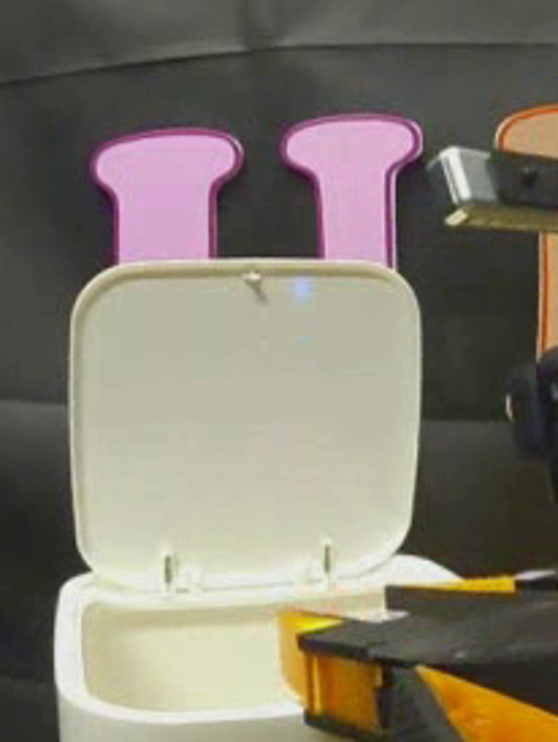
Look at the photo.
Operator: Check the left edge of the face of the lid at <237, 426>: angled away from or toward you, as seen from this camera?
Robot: Toward me
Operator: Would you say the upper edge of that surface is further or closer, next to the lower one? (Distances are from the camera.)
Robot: Closer
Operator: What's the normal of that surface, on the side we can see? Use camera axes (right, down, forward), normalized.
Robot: x=0.25, y=0.21, z=-0.94
